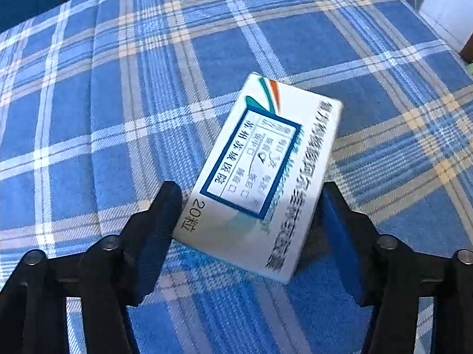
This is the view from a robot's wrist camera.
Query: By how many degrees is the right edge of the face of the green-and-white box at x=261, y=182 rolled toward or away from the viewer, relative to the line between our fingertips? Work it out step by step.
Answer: Normal (right, down, forward): [-0.04, -0.32, -0.95]
Line between the fingertips: [1.00, 0.01, -0.04]
Result: 0°.
